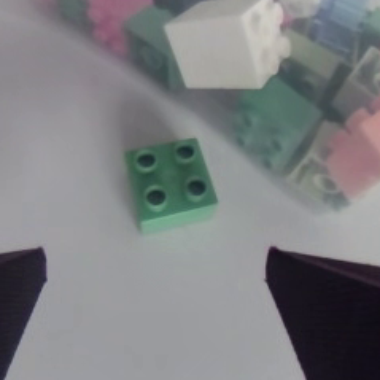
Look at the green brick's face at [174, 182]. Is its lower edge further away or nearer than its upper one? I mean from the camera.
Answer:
nearer
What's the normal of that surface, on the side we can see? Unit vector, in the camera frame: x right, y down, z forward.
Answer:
[0.08, -0.37, -0.92]
